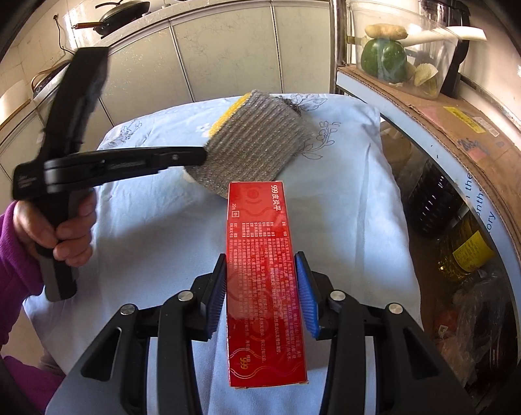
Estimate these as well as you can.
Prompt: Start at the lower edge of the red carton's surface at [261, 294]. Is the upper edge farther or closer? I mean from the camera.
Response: Farther.

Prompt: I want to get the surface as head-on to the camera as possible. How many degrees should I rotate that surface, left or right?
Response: Turn it right by 1°.

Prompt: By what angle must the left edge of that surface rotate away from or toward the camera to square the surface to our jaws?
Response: Turn it toward the camera by 1°.

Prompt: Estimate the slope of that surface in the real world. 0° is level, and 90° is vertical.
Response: 7°.

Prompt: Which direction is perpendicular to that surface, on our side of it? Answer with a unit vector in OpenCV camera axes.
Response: (-0.02, -0.59, -0.81)

